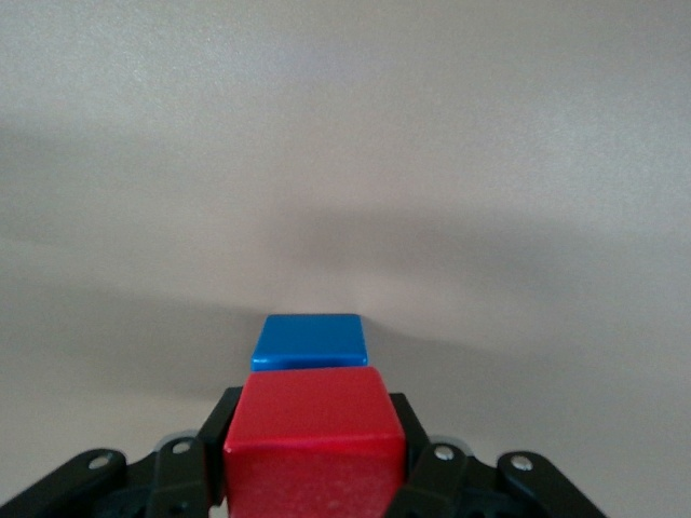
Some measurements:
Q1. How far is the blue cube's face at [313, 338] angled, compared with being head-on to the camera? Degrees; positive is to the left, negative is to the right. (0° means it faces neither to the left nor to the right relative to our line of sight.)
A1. 3

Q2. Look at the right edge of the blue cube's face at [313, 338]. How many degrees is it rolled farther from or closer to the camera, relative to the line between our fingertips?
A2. 1° farther

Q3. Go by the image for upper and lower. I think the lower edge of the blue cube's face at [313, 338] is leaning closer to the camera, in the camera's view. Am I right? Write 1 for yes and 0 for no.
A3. 1

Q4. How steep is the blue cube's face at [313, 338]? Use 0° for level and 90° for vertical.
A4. 88°

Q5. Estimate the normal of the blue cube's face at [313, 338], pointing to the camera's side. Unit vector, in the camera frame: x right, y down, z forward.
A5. [0.01, -0.96, -0.27]

